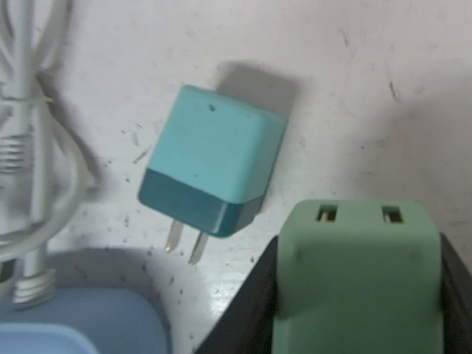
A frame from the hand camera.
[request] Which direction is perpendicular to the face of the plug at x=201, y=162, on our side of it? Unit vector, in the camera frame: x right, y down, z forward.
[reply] [-0.49, 0.10, -0.87]
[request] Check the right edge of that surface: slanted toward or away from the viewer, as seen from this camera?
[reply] toward
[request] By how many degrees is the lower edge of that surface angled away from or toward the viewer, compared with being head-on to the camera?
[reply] away by 4 deg
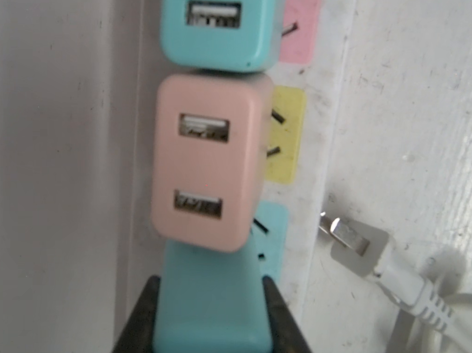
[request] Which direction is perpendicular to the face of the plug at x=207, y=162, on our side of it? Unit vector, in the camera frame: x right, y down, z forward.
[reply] [-0.16, 0.32, -0.93]
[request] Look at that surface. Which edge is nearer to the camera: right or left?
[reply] right
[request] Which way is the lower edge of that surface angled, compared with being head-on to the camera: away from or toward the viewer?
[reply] away
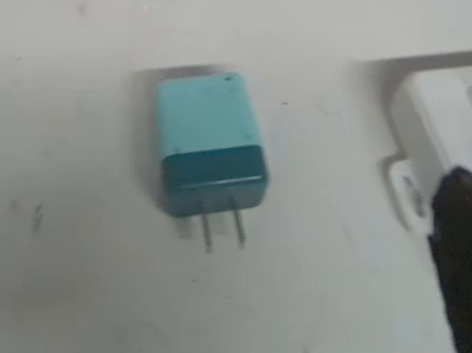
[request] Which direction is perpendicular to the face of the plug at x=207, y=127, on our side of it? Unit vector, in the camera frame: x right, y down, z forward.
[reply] [0.09, -0.40, -0.91]
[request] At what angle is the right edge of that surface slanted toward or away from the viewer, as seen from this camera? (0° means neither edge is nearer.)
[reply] away by 3 deg
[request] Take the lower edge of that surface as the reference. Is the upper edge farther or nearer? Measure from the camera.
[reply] farther
